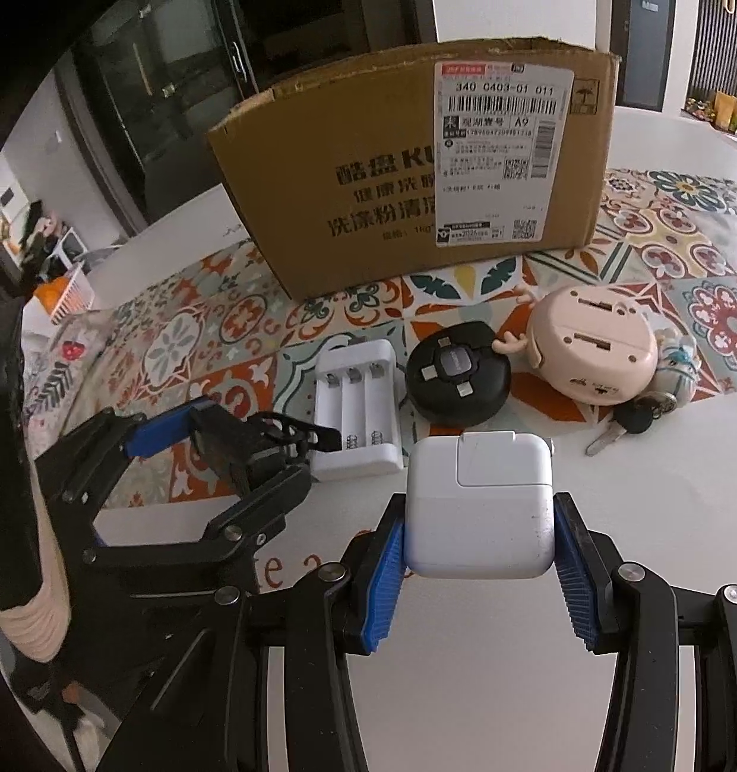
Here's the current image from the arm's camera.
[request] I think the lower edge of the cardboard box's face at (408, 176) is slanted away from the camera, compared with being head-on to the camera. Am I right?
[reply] Yes.
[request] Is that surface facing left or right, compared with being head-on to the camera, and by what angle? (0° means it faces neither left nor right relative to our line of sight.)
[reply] 3 degrees right.
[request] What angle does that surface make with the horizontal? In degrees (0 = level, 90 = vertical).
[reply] 89 degrees.
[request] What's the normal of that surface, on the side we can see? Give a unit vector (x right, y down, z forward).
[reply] [0.03, 0.84, -0.54]
